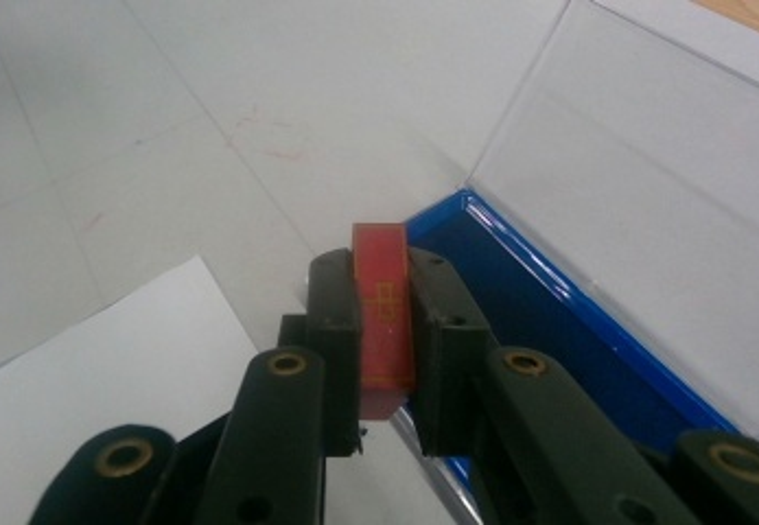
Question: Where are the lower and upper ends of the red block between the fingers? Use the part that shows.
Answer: (390, 419) and (381, 223)

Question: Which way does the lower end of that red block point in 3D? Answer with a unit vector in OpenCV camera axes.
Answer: x=0.03, y=0.87, z=-0.49

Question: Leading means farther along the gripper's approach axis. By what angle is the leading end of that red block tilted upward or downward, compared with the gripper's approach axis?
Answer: up by 43 degrees

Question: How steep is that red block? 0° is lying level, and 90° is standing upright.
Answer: 3 degrees

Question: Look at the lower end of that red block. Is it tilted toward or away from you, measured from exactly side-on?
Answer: toward

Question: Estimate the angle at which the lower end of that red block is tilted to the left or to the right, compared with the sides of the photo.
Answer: right by 2 degrees

